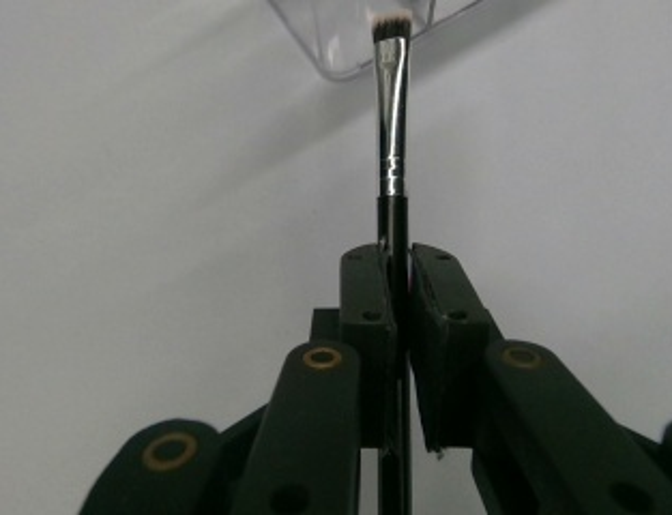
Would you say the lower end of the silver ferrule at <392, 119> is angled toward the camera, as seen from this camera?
yes

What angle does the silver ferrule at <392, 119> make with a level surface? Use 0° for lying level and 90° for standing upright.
5 degrees

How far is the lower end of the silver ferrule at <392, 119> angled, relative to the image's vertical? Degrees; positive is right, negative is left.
0

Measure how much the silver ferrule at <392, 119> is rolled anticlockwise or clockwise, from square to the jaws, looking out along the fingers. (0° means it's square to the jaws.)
1 degree clockwise

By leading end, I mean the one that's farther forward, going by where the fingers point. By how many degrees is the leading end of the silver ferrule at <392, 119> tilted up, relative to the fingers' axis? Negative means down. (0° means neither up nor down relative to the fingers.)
60

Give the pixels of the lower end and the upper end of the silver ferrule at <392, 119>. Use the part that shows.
<392, 194> and <392, 37>

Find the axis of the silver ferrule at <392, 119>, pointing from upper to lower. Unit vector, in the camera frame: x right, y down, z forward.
x=-0.03, y=0.98, z=-0.21

